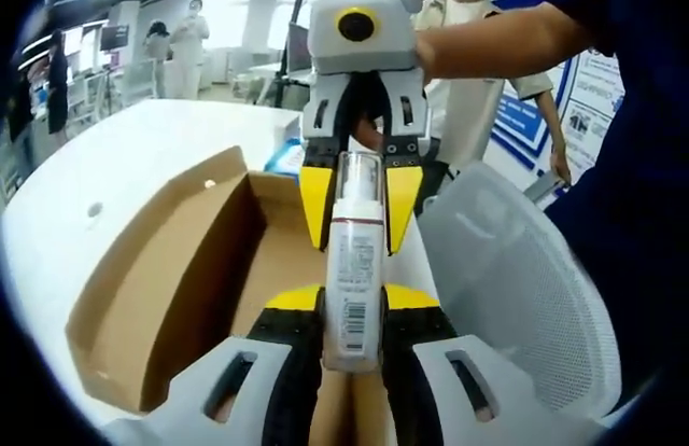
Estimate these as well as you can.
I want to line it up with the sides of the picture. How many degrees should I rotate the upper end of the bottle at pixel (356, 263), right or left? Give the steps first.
Ends: upper (361, 152); lower (351, 372)
Result: Turn it 3 degrees left
